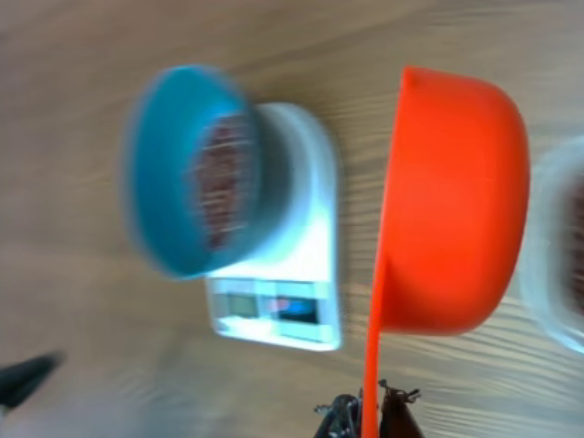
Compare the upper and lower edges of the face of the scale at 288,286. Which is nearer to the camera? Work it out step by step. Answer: Normal (right, down, forward): [-0.70, 0.09, -0.71]
Result: The upper edge
